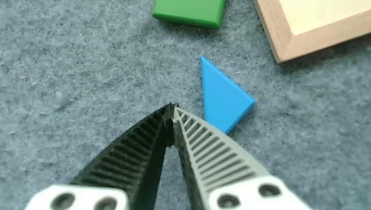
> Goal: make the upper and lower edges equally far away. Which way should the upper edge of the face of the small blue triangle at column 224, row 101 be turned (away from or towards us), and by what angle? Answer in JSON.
{"turn": "none", "degrees": 0}
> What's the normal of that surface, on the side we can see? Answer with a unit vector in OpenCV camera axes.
(-0.18, 0.01, -0.98)
